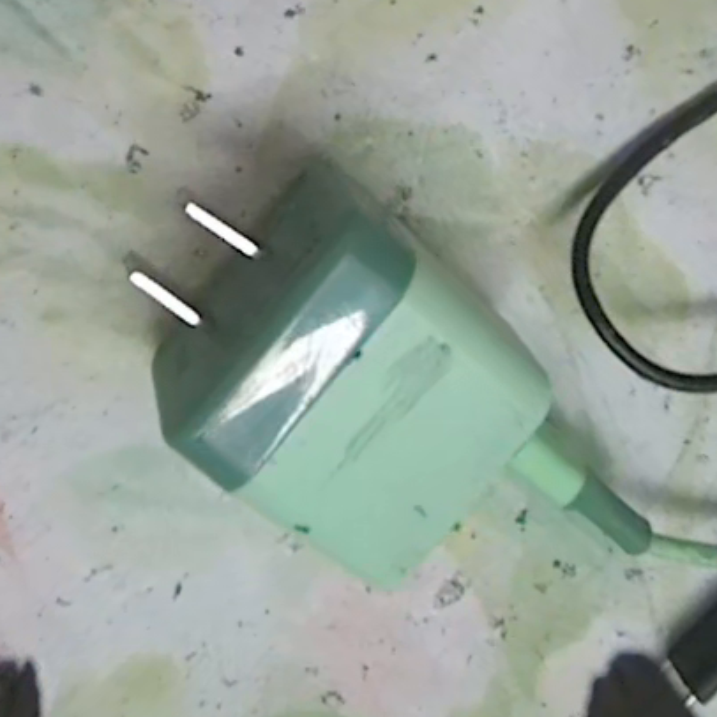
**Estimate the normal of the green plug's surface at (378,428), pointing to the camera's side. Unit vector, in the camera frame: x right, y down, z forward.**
[0.27, 0.47, -0.84]

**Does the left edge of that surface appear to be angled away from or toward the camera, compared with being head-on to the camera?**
toward

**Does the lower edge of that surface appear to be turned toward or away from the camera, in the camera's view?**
away

